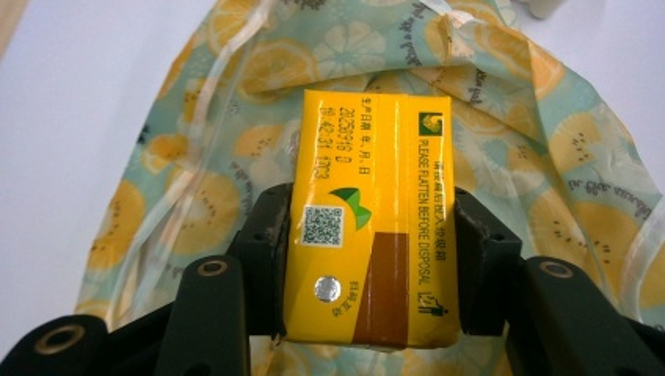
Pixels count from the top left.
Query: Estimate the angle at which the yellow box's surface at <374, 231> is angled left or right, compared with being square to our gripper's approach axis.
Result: left by 1°
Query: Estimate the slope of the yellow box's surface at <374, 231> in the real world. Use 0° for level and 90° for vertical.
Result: 8°
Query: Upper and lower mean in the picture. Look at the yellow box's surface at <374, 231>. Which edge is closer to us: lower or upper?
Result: the lower edge
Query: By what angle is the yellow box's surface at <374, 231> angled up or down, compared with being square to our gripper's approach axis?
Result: up by 36°
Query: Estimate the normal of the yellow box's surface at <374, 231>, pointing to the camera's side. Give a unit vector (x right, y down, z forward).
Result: (-0.01, -0.32, -0.95)
